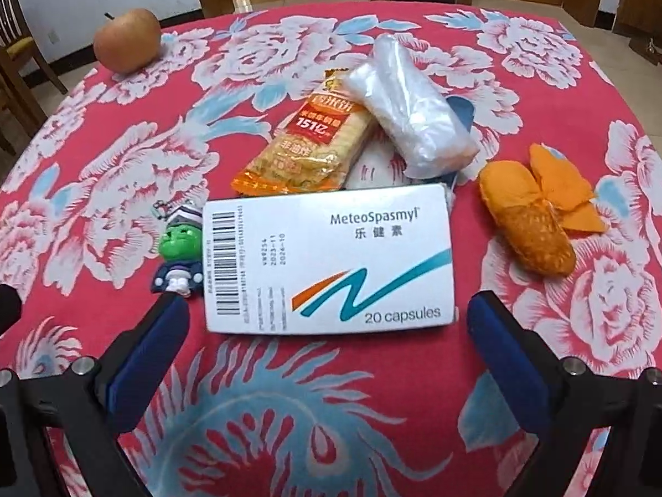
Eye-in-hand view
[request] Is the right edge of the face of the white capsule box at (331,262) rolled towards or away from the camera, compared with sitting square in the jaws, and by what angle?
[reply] 7 degrees towards the camera
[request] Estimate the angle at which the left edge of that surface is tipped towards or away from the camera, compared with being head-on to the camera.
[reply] 6 degrees away from the camera
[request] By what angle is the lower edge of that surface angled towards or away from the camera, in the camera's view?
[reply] 0 degrees
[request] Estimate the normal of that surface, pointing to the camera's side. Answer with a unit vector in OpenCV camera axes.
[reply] [-0.10, -0.04, -0.99]
